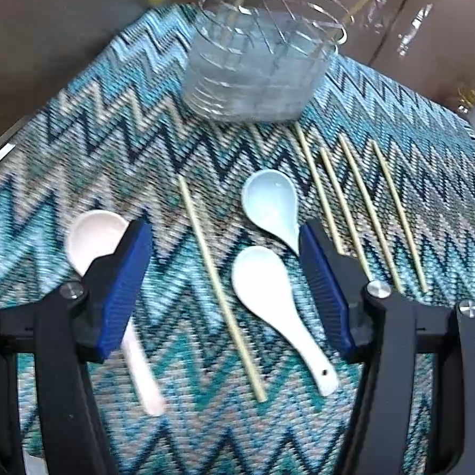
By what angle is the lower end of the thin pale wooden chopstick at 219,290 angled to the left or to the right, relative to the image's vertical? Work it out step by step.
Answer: Ends: lower 264,401; upper 178,175
Result: right by 21°
